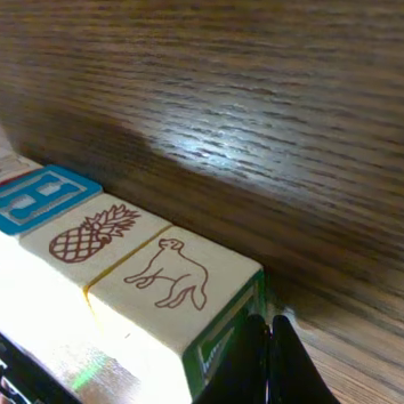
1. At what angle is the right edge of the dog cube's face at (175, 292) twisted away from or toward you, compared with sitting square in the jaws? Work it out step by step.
Normal (right, down, forward): x=-0.07, y=-0.83, z=-0.55
Line between the fingertips: x=0.99, y=0.01, z=-0.17
Result: away from me by 1 degree
